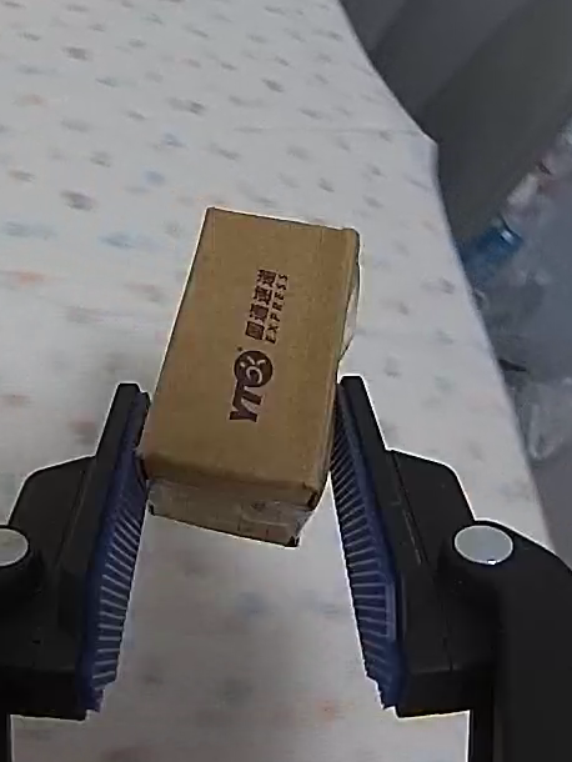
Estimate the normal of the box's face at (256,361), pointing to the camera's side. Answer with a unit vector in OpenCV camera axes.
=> x=0.12, y=-0.42, z=-0.90
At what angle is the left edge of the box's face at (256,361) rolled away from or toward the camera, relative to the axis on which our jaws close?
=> Toward the camera by 3 degrees
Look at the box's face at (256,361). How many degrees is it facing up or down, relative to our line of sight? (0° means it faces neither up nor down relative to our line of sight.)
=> Up by 27 degrees
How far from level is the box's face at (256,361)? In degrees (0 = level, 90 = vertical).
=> 17 degrees
